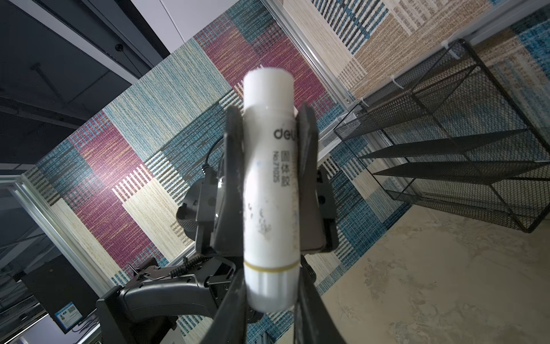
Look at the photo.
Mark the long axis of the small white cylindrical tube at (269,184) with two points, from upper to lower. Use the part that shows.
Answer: (268,68) and (270,311)
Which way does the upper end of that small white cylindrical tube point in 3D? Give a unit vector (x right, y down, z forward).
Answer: [-0.01, -1.00, 0.02]
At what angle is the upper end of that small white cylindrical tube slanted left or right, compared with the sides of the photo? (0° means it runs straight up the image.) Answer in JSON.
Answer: {"direction": "none", "degrees": 0}
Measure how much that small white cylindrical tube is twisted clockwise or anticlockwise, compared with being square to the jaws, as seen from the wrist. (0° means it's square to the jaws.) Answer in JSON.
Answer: {"direction": "none", "degrees": 0}
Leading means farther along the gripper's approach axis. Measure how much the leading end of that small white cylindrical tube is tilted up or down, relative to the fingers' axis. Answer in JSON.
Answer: {"direction": "up", "degrees": 62}
